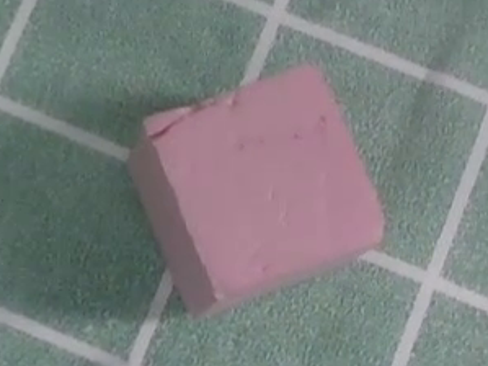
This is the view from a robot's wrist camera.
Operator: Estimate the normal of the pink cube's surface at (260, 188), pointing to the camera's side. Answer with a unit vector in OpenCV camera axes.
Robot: x=0.15, y=-0.21, z=-0.97
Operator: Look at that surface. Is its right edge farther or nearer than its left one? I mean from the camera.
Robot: farther
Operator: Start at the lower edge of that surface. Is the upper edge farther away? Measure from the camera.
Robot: yep
